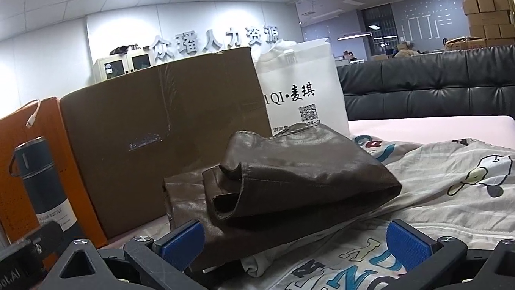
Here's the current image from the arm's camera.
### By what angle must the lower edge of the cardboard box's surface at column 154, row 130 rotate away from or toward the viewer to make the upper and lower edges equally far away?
0°.

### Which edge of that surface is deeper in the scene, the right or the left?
Right.

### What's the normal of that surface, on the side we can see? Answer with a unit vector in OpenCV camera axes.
(0.49, 0.04, -0.87)

